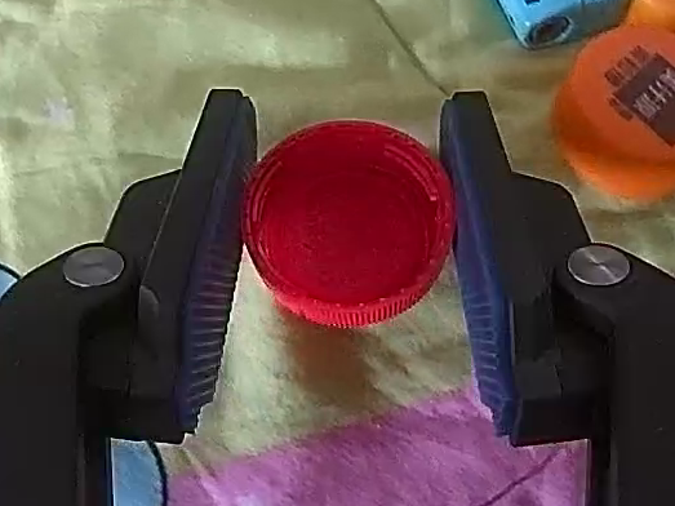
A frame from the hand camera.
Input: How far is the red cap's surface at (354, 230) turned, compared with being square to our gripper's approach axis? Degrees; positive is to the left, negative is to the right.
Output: 2
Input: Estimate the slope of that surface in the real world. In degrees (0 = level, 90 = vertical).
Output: 24 degrees.
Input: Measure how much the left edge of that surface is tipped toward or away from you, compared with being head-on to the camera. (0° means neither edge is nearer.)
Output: 0 degrees.
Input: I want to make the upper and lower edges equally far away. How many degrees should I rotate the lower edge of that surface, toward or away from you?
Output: Turn it toward me by 1 degree.
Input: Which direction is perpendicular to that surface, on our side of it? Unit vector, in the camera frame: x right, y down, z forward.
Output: [-0.03, 0.05, -1.00]
